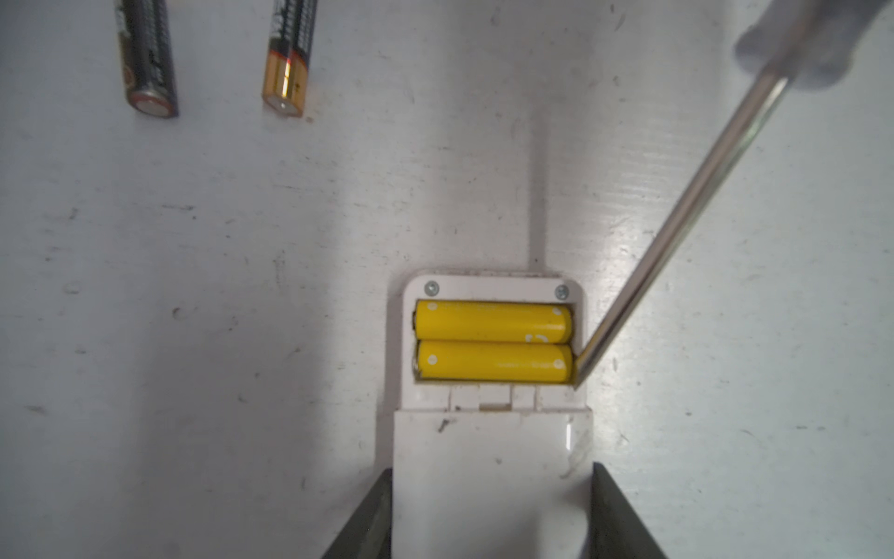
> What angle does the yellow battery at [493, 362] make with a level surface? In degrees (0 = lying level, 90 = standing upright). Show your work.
Ends: right [572, 366]; left [416, 359]
Axis, left to right (right, down, forward): [0.99, 0.04, -0.09]
Up: [-0.04, -0.08, -1.00]
Result: 3°
